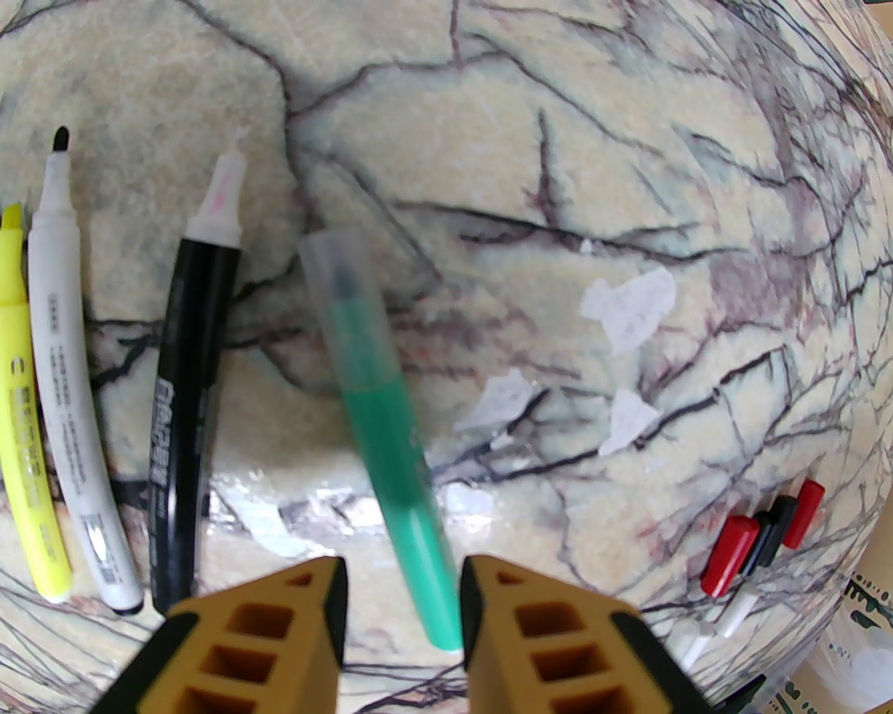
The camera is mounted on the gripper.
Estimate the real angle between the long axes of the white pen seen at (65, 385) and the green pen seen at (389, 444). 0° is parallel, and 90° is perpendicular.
14°

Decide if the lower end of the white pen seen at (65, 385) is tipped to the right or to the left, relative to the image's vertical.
To the right

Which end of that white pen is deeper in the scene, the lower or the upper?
The lower end

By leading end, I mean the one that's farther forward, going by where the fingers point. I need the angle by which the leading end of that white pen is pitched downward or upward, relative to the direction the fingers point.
73° upward

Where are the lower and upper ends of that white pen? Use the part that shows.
(132, 612) and (59, 149)

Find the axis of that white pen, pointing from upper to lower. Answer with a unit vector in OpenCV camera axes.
[0.00, 0.98, 0.20]

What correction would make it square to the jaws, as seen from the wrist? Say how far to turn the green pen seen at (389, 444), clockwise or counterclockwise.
Turn it 16° clockwise

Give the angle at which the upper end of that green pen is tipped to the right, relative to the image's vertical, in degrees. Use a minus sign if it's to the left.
-17

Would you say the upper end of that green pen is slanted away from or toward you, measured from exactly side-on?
Toward me

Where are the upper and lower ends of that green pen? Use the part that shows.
(327, 229) and (456, 650)

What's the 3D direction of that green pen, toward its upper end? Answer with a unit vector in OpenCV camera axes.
[-0.23, -0.94, -0.26]

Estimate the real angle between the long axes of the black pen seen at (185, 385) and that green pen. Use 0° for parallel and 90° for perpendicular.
29°

